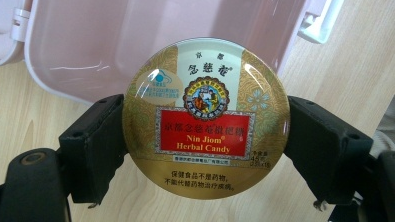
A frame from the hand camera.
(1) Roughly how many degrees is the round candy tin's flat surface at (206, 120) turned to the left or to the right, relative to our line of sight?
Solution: Right by 2 degrees
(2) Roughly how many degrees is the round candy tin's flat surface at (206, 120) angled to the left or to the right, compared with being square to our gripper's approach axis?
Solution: Left by 4 degrees
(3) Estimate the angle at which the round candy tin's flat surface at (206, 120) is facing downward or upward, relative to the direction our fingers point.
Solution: Up by 5 degrees
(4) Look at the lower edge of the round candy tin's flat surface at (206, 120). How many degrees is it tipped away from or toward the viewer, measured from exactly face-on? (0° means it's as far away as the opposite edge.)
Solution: Away by 17 degrees
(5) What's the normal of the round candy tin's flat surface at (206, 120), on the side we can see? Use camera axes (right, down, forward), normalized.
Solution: [0.00, 0.25, -0.97]
